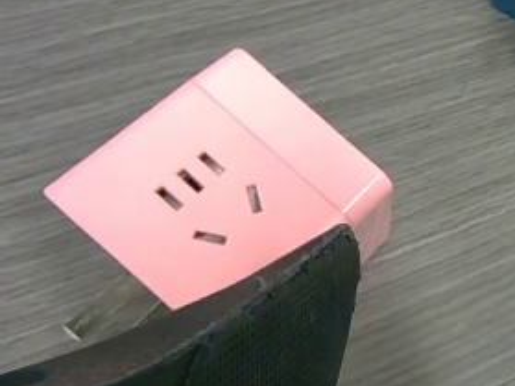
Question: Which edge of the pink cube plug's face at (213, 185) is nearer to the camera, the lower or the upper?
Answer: the lower edge

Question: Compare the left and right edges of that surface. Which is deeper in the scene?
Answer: the left edge

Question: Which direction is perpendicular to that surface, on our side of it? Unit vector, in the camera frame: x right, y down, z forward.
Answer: [-0.13, -0.32, -0.94]

